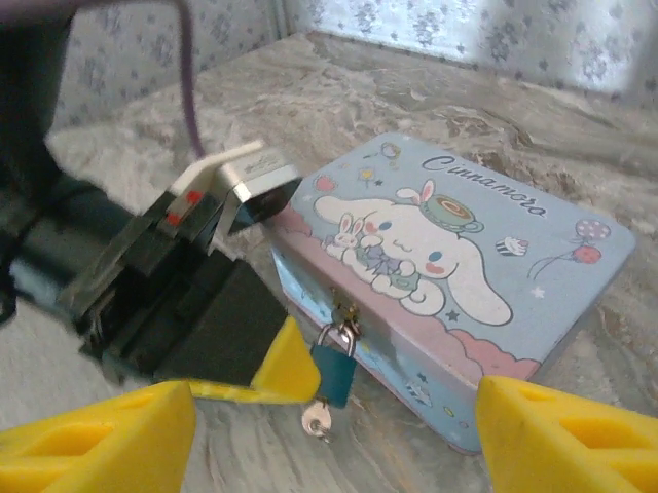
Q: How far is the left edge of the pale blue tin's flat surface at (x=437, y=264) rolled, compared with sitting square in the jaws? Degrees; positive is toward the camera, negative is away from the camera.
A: -6
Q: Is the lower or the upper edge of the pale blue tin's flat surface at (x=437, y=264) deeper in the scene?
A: Upper.
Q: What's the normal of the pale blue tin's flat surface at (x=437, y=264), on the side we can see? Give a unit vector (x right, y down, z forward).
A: [-0.12, -0.71, -0.70]
